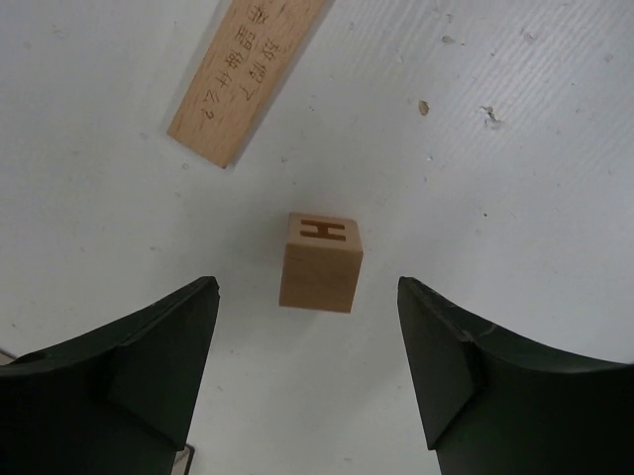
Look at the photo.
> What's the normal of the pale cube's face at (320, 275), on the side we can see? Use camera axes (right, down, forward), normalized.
[0.05, 0.47, -0.88]
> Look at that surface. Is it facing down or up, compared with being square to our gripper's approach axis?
up
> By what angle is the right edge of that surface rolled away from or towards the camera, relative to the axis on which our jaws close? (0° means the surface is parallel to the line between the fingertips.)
3° away
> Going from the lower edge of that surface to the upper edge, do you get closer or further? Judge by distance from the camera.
closer
